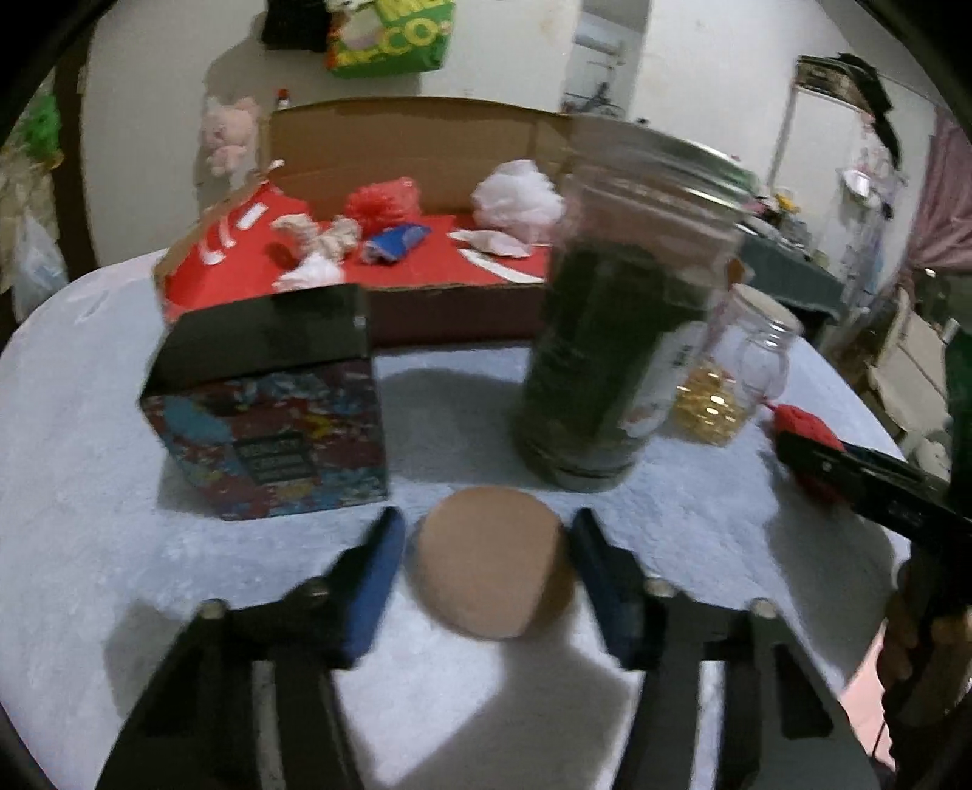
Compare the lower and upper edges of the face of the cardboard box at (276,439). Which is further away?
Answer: lower
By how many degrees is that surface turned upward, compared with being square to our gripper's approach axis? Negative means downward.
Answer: -33
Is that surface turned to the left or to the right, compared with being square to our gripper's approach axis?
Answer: right
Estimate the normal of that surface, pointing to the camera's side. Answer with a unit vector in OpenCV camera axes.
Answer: x=0.30, y=0.67, z=-0.68
